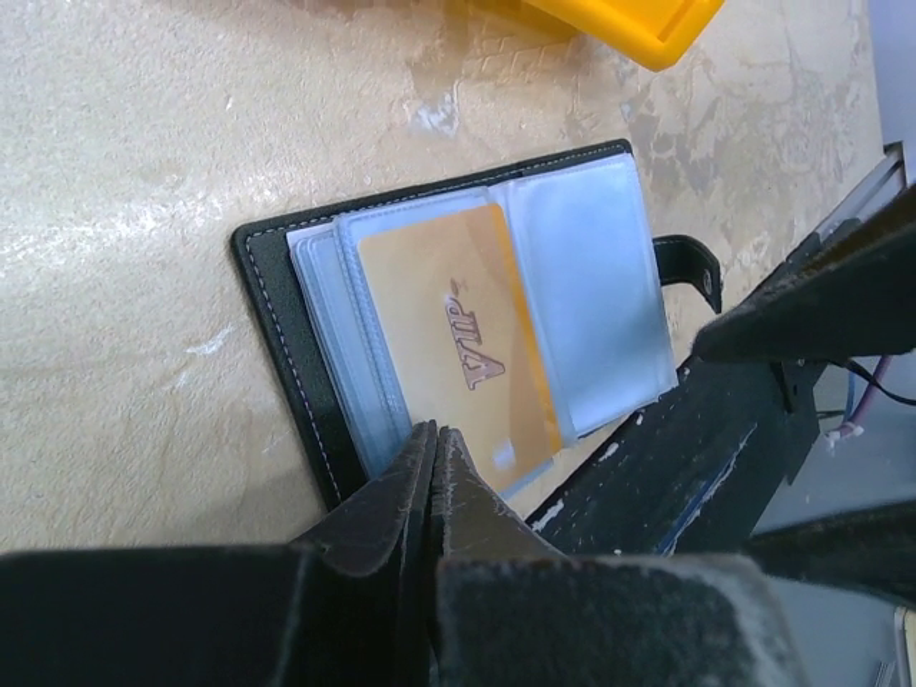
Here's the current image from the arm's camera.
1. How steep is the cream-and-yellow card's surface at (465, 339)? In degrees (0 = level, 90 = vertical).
3°
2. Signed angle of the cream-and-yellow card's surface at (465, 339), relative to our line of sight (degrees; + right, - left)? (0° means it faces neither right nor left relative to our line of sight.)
38
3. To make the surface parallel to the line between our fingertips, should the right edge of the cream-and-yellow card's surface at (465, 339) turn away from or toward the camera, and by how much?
Turn it 37° toward the camera
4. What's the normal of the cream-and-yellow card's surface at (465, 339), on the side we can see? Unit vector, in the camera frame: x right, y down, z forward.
x=0.60, y=-0.01, z=-0.80
